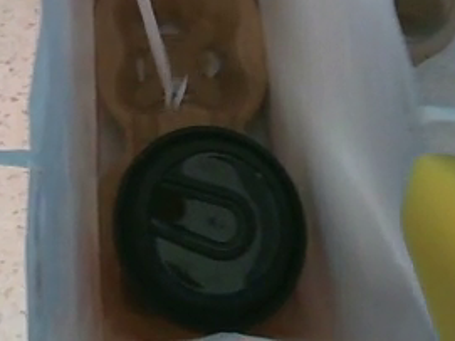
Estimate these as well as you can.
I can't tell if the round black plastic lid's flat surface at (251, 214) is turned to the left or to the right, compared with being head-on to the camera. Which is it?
right
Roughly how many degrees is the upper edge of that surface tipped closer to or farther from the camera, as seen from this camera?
5 deg farther
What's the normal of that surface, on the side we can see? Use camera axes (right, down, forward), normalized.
[0.20, -0.14, -0.97]
